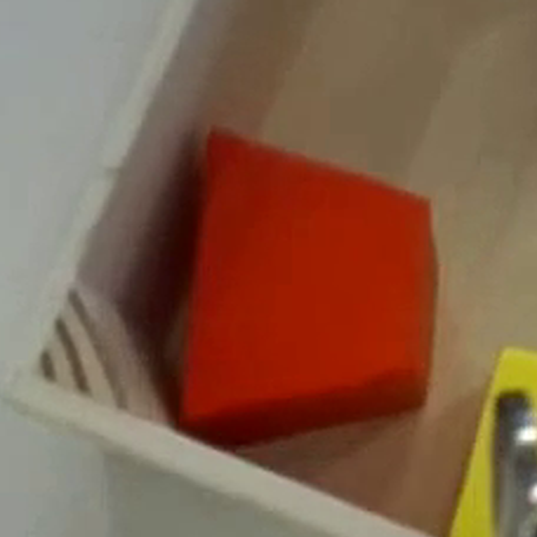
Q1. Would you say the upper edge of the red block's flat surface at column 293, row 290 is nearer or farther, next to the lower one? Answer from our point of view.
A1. farther

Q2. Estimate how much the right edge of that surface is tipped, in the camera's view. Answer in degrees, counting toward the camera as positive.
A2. 7

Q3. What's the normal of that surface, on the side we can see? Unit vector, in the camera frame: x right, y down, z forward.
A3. x=-0.13, y=-0.21, z=-0.97

